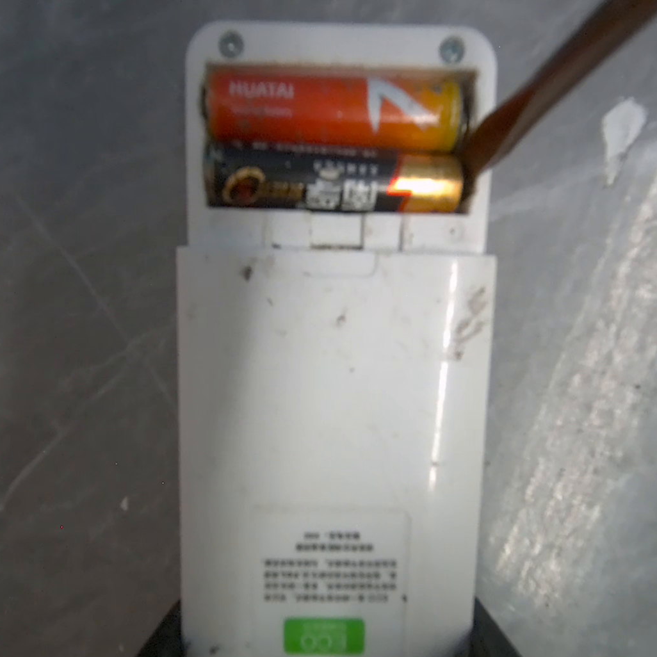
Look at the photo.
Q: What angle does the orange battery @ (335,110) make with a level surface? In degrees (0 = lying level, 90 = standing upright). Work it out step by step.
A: Ends: right (467,116); left (203,104)
Axis, left to right (right, down, forward): (1.00, 0.03, 0.03)
Up: (-0.12, 0.03, -0.99)
Result: 9°
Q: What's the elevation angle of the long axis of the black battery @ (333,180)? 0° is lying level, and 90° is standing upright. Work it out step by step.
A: Ends: right (463,184); left (204,176)
Axis, left to right (right, down, forward): (1.00, 0.02, 0.01)
Up: (-0.12, 0.03, -0.99)
Result: 8°
